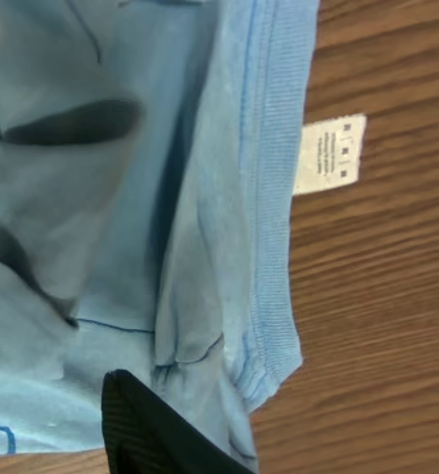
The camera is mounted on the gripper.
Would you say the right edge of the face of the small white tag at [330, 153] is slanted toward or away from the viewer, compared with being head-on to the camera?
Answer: away
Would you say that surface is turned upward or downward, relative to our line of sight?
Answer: down
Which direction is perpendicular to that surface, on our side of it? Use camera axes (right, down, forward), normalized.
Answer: (0.37, 0.42, -0.83)
